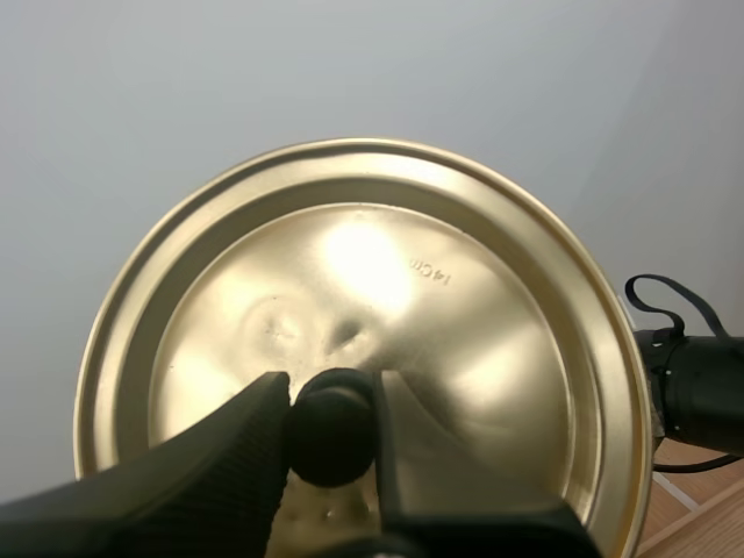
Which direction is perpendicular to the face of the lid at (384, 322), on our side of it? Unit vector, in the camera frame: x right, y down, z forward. (-0.13, -0.14, -0.98)
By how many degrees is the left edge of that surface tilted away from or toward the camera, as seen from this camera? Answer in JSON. {"direction": "away", "degrees": 6}
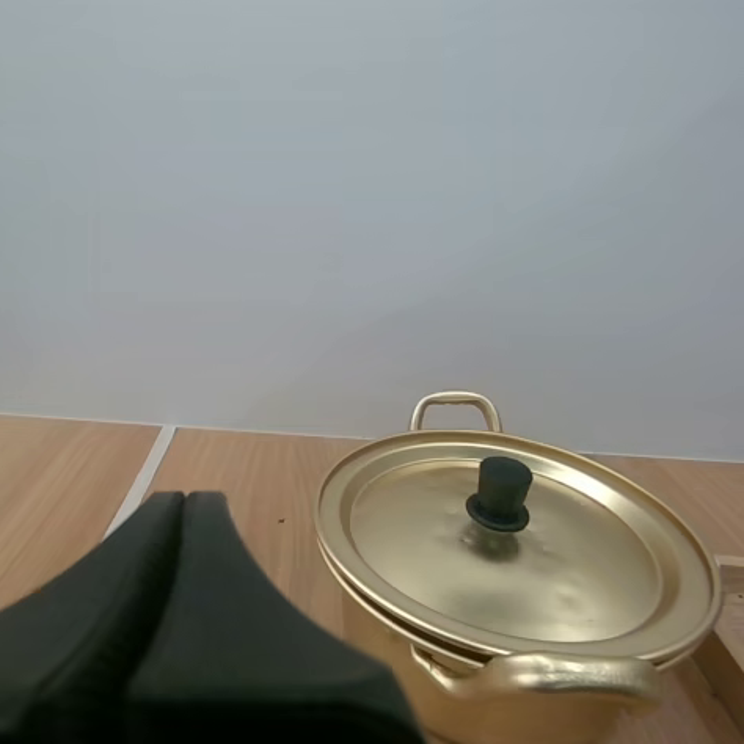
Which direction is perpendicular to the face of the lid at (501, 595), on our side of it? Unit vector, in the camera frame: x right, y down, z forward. (0.07, -0.93, -0.35)
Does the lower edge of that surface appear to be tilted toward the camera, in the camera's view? Yes
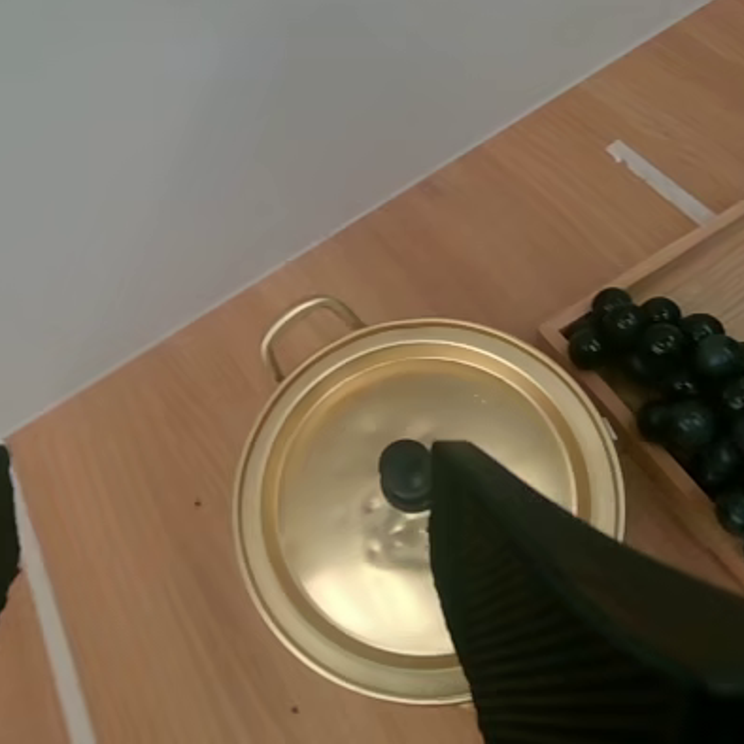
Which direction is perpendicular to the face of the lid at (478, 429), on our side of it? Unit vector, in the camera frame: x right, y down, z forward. (-0.17, -0.44, -0.88)
